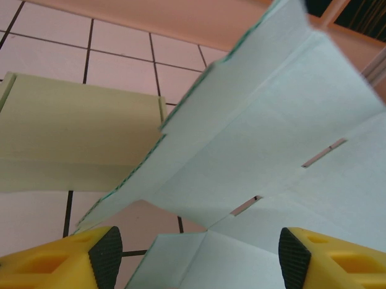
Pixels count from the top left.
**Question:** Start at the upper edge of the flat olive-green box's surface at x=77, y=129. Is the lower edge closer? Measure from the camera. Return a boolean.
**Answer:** true

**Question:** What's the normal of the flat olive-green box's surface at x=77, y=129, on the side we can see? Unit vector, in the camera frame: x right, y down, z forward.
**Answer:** [0.34, -0.62, -0.71]

